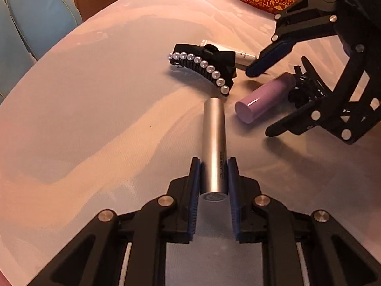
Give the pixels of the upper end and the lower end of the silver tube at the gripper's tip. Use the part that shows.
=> <213, 97> and <214, 193>
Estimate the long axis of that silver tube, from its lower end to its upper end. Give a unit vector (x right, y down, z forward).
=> [0.07, -0.79, 0.61]
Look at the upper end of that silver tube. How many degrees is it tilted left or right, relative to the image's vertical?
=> left by 1°
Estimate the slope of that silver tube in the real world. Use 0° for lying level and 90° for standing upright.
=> 12°
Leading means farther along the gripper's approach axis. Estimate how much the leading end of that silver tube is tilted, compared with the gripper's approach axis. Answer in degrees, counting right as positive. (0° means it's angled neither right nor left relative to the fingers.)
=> 0
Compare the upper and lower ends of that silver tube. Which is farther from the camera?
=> upper
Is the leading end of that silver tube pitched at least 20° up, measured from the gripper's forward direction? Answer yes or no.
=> yes
